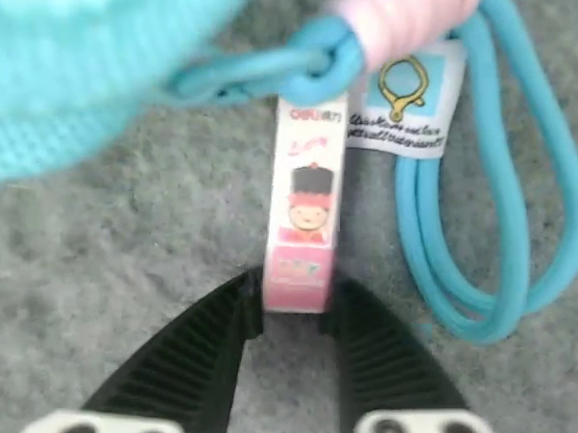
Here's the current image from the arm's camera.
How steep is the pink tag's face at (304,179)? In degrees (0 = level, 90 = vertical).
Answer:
4 deg.
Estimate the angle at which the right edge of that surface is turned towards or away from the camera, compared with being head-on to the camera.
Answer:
Away by 2 deg.
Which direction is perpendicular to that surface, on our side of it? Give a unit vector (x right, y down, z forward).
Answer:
x=0.00, y=0.20, z=-0.98
